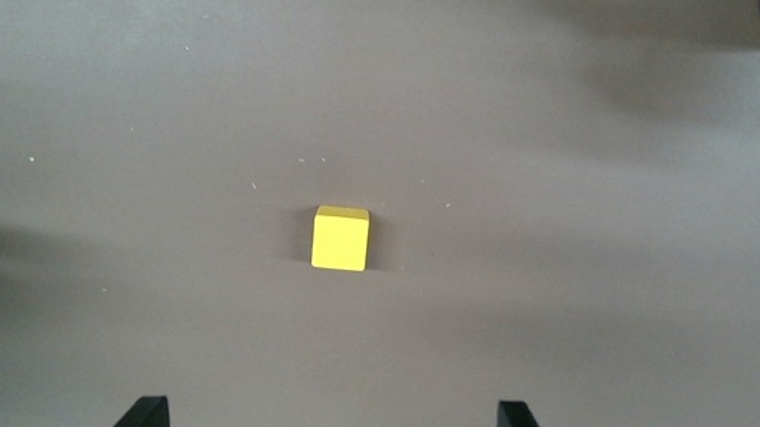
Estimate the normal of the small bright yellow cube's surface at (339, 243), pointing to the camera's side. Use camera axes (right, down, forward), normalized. x=0.07, y=0.17, z=-0.98
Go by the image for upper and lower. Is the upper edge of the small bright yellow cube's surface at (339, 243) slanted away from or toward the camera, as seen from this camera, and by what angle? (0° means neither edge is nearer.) 13 degrees toward
